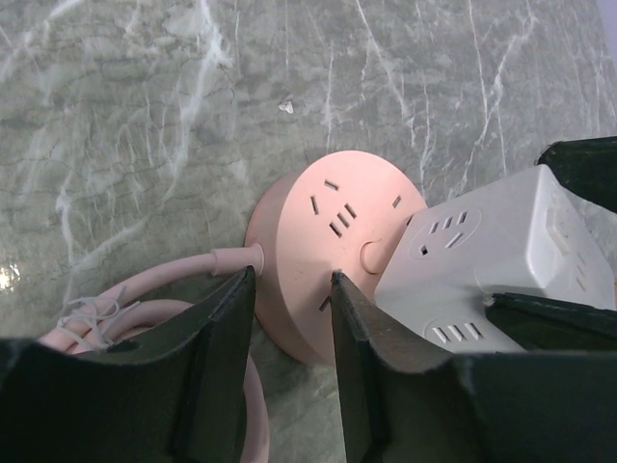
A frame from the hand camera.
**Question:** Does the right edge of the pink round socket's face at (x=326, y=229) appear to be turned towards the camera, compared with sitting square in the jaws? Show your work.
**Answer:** Normal (right, down, forward): (0.52, -0.16, -0.84)
Line between the fingertips: (1.00, 0.01, 0.00)
Result: nope

